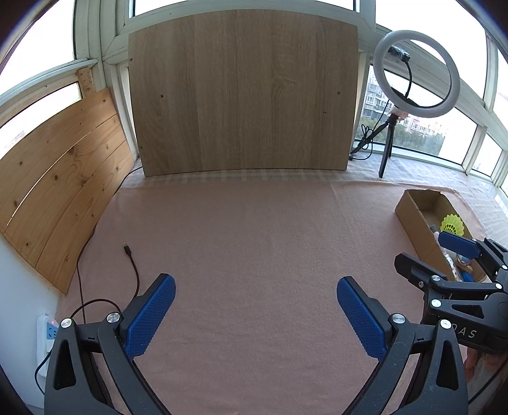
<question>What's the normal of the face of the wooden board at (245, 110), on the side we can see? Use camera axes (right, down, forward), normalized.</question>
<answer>[0.03, 0.55, -0.84]</answer>
